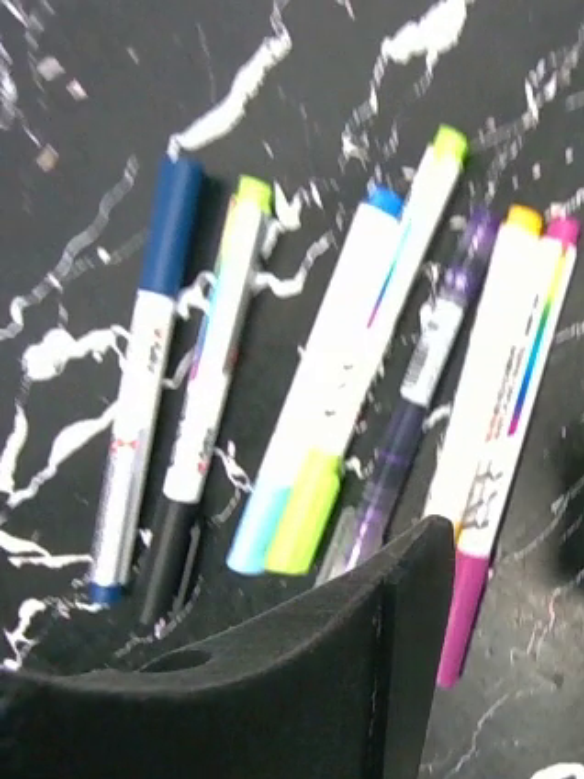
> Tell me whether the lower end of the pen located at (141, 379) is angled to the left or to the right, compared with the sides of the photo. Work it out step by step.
Ends: lower (101, 603); upper (182, 157)
Result: Left
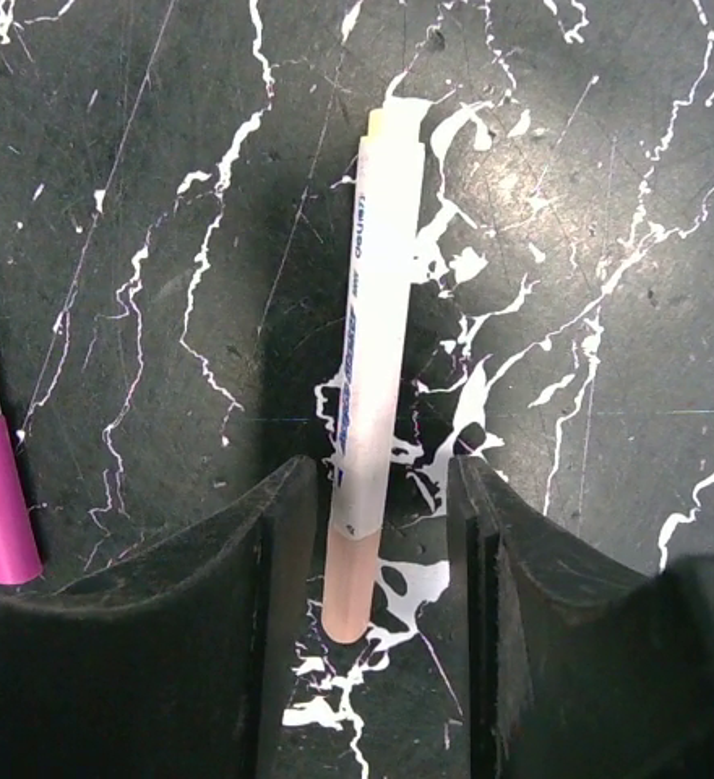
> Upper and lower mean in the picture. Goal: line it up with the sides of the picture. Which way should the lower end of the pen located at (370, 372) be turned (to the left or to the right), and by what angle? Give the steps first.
Ends: lower (342, 642); upper (398, 97)
Result: Turn it right by 6°
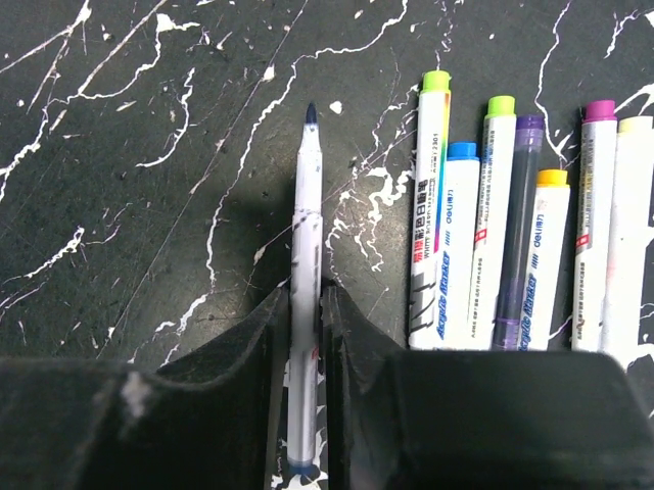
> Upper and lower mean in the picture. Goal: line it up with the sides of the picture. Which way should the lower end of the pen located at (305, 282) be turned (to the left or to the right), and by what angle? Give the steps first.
Ends: lower (299, 473); upper (311, 103)
Result: Turn it right by 2°
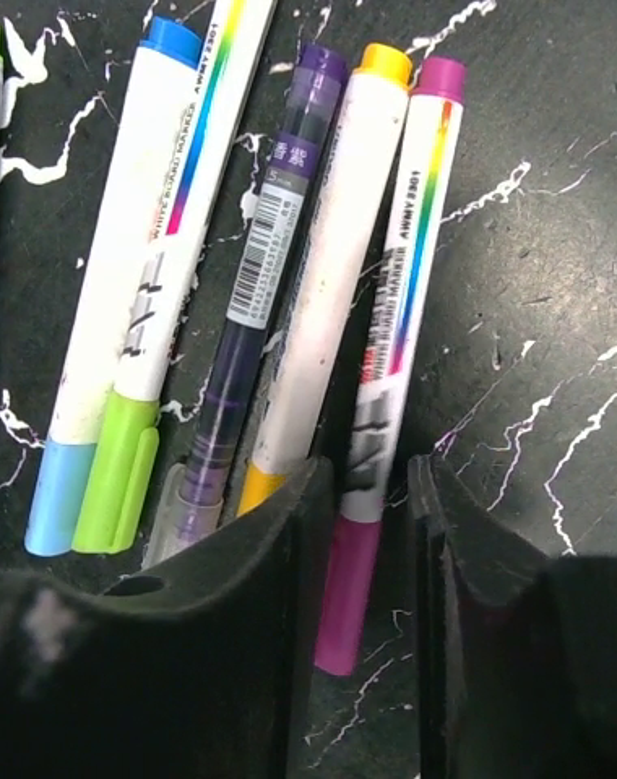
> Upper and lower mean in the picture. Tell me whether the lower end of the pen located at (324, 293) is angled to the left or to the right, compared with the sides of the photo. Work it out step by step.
Ends: lower (268, 520); upper (387, 46)
Result: Left
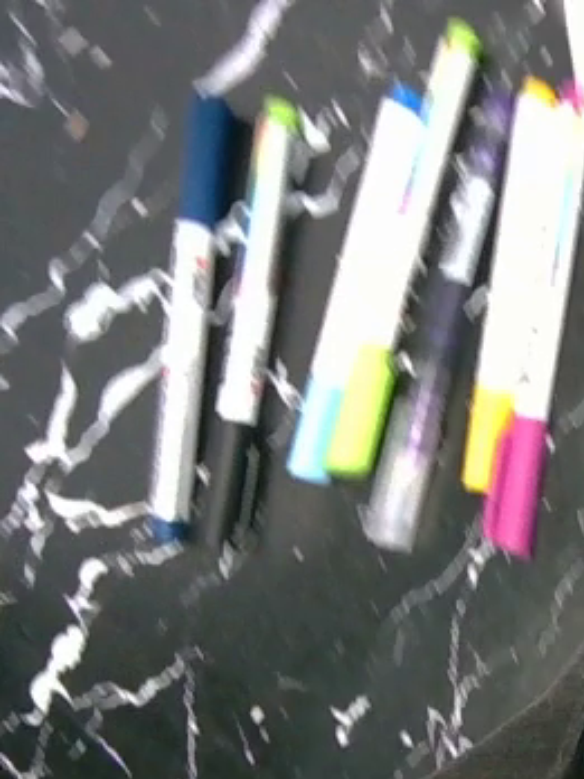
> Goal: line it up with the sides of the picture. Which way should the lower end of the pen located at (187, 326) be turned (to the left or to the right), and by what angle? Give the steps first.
Ends: lower (168, 542); upper (209, 96)
Result: Turn it right by 5°
